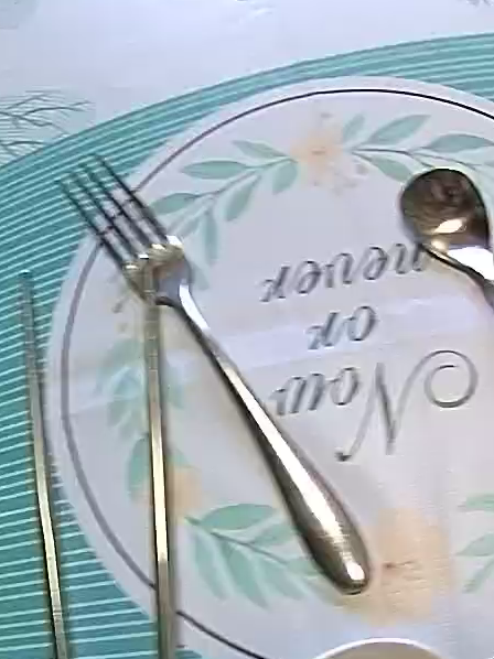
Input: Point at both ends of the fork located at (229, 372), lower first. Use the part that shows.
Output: (360, 591) and (81, 165)
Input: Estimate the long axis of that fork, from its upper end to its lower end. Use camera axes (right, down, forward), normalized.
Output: [0.50, 0.74, -0.46]
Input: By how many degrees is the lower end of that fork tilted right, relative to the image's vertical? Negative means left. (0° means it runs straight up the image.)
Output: 33
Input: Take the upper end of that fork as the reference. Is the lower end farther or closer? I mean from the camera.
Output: closer
